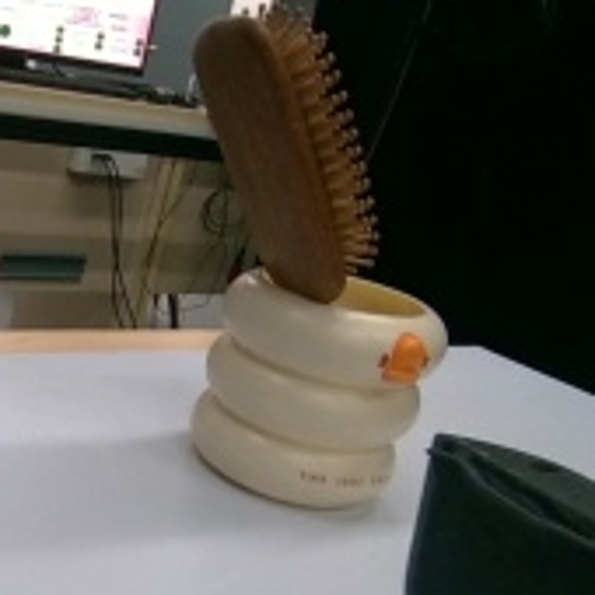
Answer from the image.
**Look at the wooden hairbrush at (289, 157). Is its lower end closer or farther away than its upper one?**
Farther away

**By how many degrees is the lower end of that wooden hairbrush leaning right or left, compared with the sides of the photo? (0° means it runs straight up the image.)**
20 degrees right

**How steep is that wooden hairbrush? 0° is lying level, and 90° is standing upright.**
53 degrees

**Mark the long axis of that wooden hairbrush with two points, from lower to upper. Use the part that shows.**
(341, 296) and (235, 11)

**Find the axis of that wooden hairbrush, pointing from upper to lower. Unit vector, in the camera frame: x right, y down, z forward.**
(0.34, 0.88, 0.34)

